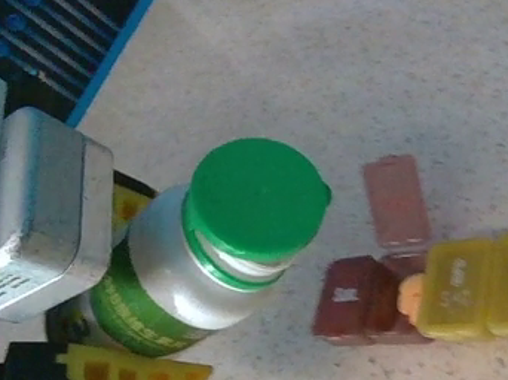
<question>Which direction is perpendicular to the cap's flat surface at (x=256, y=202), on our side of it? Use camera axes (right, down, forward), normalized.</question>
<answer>[0.09, -0.51, -0.86]</answer>
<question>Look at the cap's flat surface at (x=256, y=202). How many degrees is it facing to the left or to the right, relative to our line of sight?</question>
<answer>Right by 6 degrees.</answer>
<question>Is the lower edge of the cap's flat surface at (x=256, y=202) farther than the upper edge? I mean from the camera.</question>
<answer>No.</answer>
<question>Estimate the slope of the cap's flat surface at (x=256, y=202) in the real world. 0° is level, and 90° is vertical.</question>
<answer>51 degrees.</answer>
